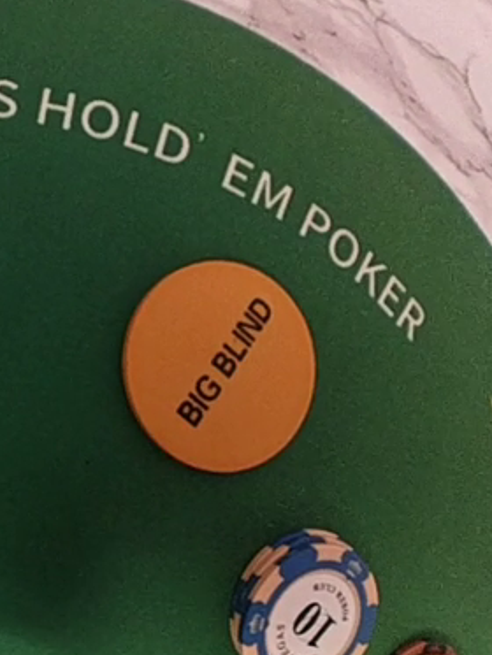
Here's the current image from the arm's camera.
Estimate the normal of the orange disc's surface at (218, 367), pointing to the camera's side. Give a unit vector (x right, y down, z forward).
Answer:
x=0.44, y=-0.13, z=-0.89
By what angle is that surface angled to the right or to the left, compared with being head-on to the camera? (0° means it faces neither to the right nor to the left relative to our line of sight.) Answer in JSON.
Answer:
{"direction": "right", "degrees": 24}
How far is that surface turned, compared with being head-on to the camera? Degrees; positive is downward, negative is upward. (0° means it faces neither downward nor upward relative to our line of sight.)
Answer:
-4
